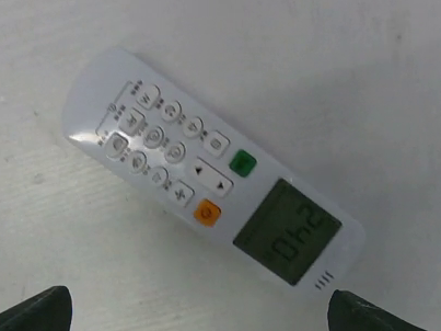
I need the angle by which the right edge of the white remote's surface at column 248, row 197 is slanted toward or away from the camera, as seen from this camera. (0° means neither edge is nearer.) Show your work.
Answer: Normal (right, down, forward): x=0.04, y=0.04, z=-1.00
Result: 6° away.
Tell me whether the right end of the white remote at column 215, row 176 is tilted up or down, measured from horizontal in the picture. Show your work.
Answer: Ends: right column 344, row 272; left column 79, row 76
Result: Down.
